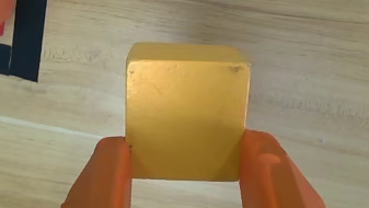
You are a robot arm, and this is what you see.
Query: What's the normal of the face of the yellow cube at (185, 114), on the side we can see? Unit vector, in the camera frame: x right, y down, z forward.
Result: x=0.02, y=0.29, z=-0.96
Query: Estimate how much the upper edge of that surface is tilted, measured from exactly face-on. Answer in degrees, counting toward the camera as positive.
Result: 18
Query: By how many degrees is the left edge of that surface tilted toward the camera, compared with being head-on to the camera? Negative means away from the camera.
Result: 1
